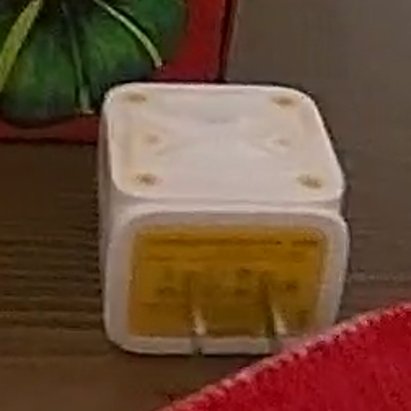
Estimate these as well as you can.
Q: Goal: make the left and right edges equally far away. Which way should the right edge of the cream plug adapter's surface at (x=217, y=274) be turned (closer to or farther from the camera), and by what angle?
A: Turn it 6° closer to the camera
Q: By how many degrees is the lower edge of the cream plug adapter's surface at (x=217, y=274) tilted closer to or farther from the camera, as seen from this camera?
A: 36° farther
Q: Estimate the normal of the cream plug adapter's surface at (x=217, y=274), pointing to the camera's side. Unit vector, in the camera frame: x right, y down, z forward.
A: (0.08, 0.54, -0.84)
